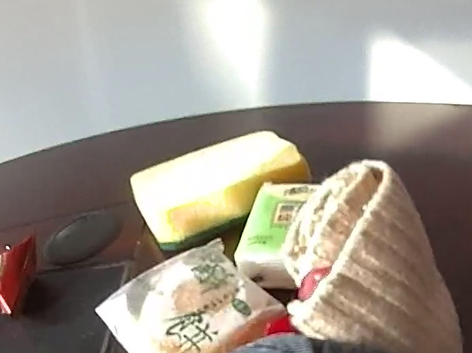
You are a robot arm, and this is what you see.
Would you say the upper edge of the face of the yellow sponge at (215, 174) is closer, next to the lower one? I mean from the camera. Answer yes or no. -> no
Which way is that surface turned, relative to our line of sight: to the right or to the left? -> to the left
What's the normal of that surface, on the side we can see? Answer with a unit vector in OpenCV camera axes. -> x=-0.17, y=-0.86, z=-0.48
